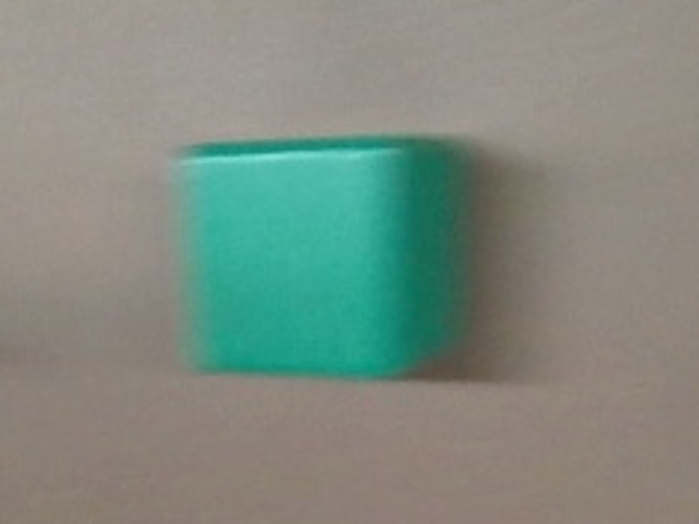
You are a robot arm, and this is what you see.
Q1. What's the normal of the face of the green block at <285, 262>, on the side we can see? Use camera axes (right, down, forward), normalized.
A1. x=-0.34, y=0.08, z=-0.94

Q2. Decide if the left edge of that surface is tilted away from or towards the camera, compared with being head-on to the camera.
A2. away from the camera

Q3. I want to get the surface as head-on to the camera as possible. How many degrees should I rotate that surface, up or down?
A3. turn it 5° up

